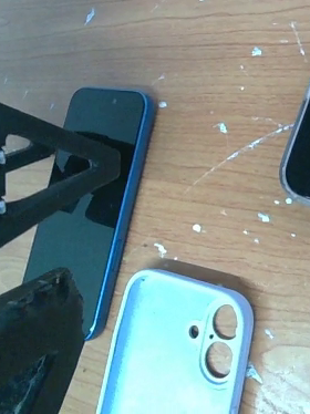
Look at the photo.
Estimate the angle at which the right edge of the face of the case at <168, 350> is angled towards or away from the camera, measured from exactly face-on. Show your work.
Normal (right, down, forward): (-0.65, -0.10, -0.75)
Result: towards the camera by 39 degrees
